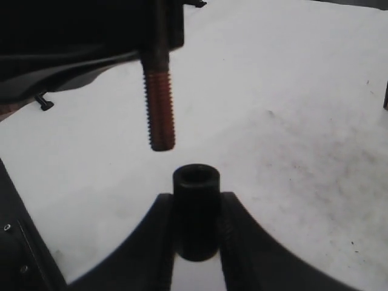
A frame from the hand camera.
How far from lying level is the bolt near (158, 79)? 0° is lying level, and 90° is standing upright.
56 deg.

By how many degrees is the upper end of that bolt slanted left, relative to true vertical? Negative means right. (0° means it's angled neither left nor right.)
-25

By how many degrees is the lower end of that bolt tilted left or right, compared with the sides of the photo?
Right by 2 deg.

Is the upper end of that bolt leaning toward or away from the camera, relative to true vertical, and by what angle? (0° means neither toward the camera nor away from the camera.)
Away by 27 deg.

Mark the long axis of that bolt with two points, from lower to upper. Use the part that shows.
(159, 151) and (155, 0)

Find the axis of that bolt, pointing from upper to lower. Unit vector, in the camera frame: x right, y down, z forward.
[0.00, 0.96, 0.29]

